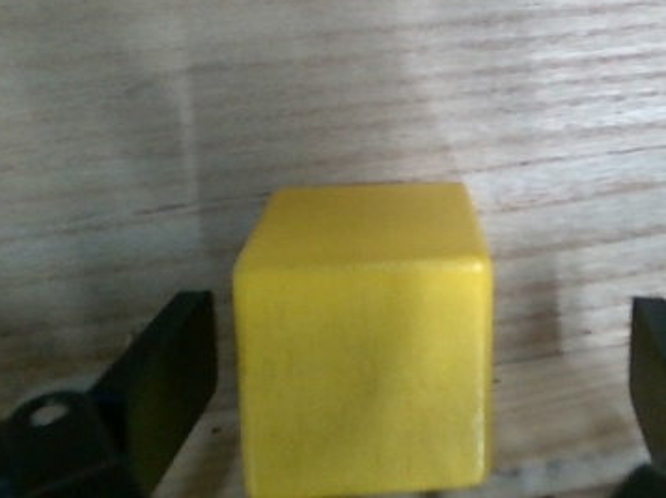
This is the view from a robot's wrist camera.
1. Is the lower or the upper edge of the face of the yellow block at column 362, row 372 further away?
The lower edge.
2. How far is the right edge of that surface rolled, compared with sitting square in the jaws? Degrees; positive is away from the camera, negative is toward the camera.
5
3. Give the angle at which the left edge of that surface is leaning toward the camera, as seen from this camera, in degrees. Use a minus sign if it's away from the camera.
-3
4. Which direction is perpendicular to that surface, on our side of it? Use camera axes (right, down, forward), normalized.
[-0.09, 0.32, -0.94]
